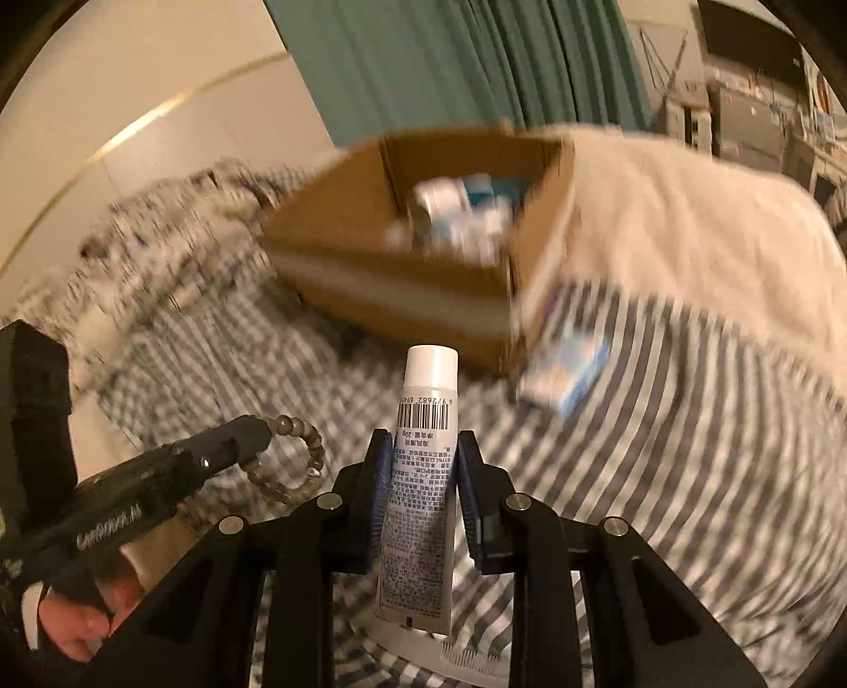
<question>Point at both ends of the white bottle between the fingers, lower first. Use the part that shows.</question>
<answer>(411, 633) and (431, 345)</answer>
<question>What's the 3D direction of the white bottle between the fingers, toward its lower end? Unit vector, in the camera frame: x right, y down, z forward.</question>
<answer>[-0.07, 0.93, -0.37]</answer>
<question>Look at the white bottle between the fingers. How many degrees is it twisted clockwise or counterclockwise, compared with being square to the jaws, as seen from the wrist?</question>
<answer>CW by 5°</answer>
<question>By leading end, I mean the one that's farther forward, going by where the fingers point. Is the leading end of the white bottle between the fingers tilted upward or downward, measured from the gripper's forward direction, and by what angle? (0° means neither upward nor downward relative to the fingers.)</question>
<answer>up by 55°</answer>
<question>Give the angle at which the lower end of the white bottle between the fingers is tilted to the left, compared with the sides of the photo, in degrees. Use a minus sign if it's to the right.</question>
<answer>4</answer>
